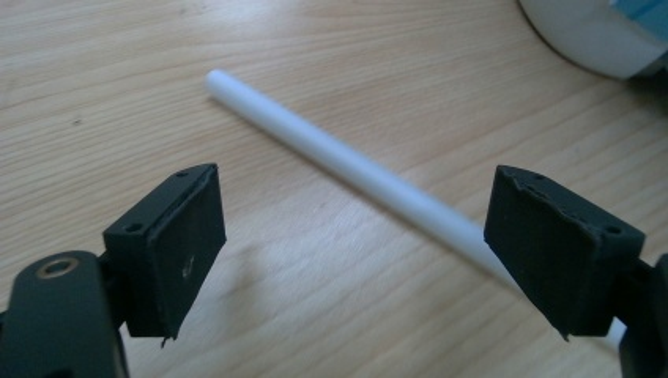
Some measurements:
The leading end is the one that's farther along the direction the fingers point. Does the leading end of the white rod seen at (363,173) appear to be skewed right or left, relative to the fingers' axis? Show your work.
Ends: left (206,77); right (527,274)
Axis, right to left (right, down, forward): [-0.83, -0.53, 0.16]
Fingers: [0.00, -0.30, 0.95]
Result: left
